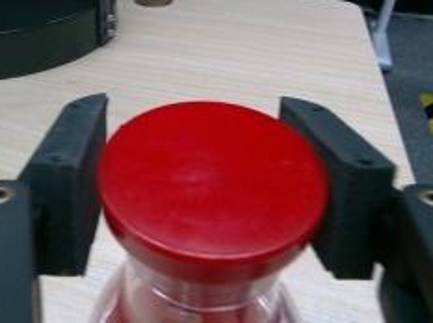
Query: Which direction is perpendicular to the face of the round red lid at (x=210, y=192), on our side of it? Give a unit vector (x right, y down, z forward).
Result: x=0.09, y=-0.76, z=-0.64
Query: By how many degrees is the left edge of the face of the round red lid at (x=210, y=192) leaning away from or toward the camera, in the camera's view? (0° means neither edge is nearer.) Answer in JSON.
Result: {"direction": "toward", "degrees": 7}
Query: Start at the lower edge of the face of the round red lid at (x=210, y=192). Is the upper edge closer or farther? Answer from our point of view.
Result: farther
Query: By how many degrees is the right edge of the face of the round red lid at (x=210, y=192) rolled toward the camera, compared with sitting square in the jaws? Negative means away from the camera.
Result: 0
